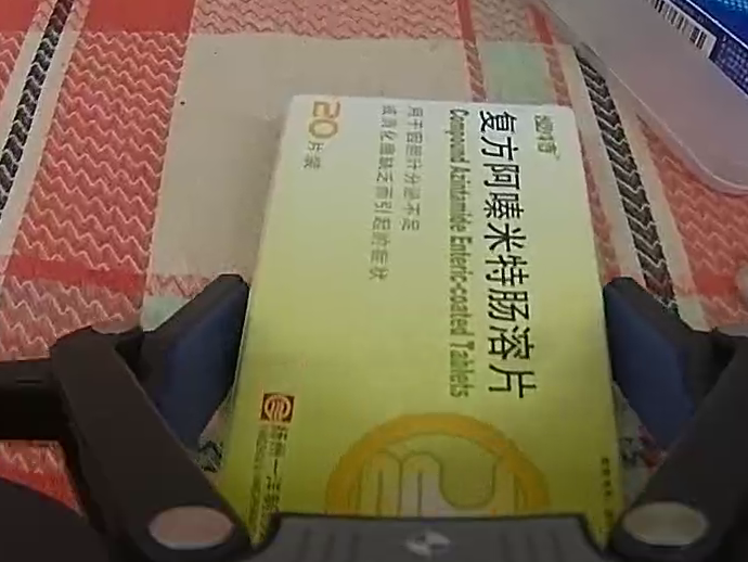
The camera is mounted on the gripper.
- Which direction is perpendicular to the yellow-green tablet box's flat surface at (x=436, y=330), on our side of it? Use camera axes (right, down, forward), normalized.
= [-0.02, -0.55, -0.83]
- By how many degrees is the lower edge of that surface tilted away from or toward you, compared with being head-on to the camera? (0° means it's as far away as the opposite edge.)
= 30 degrees toward
